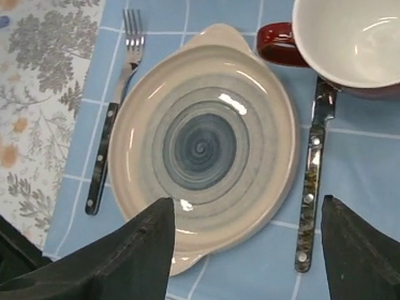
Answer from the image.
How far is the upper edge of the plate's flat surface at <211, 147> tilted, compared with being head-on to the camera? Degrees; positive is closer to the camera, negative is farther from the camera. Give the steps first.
Normal (right, down, forward): [-0.51, -0.20, -0.84]
Result: -14
